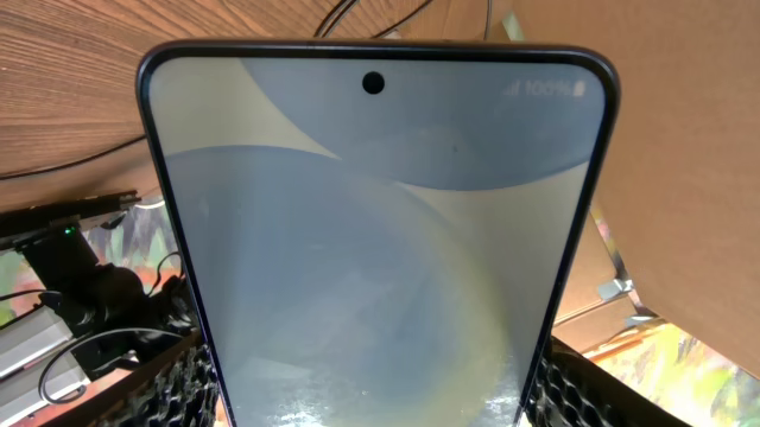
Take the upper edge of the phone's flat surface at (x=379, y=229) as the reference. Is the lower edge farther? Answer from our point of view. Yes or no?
yes
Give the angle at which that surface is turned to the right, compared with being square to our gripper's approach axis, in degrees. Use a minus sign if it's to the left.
-1
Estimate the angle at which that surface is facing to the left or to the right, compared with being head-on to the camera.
2 degrees left
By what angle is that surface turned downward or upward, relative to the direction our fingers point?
1 degree down
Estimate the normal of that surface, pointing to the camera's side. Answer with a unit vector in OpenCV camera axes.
[-0.02, 0.46, -0.89]
